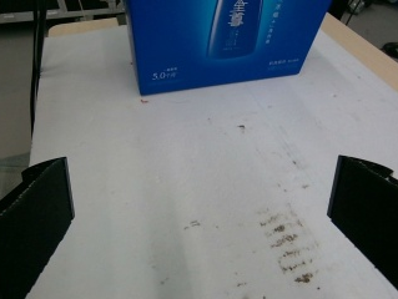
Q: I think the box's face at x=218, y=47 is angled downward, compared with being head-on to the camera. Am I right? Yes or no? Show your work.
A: Normal (right, down, forward): (0.26, 0.76, -0.60)
Result: Yes
